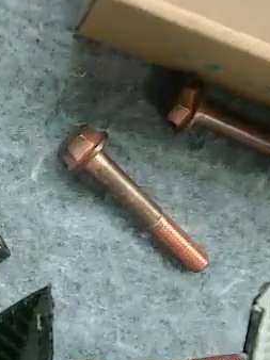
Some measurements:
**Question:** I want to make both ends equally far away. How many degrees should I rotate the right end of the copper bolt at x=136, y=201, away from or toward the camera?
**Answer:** Turn it toward the camera by 21 degrees.

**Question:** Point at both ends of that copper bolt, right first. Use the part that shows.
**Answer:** x=205, y=267 and x=69, y=137

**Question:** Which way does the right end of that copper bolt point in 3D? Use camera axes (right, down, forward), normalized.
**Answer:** (0.67, 0.67, 0.32)

